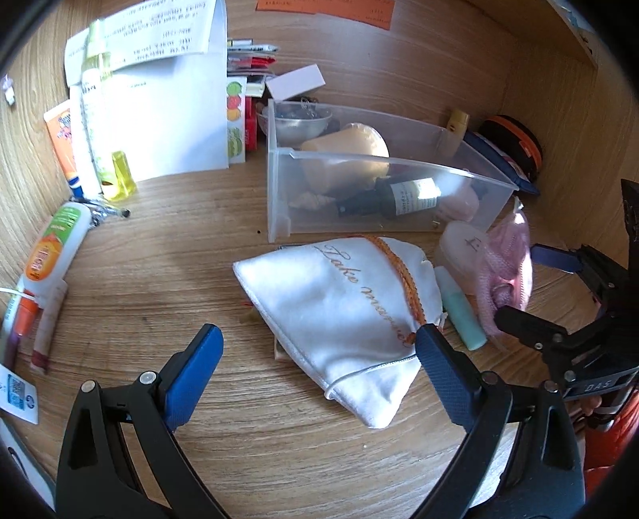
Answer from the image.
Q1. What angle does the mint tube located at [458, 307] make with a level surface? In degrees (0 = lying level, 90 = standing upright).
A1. 2 deg

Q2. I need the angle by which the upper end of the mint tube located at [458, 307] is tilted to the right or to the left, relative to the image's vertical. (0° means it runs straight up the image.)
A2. left by 27 deg

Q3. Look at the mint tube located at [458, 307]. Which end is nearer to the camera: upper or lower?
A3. lower

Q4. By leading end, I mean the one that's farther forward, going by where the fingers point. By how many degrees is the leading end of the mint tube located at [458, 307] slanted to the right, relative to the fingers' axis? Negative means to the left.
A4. -15

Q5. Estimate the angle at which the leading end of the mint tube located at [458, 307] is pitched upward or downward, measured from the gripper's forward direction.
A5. up by 36 deg

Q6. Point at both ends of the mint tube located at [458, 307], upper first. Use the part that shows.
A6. [436, 266] and [478, 349]

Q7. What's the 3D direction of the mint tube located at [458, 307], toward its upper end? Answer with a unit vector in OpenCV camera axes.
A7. x=-0.21, y=-0.76, z=0.61

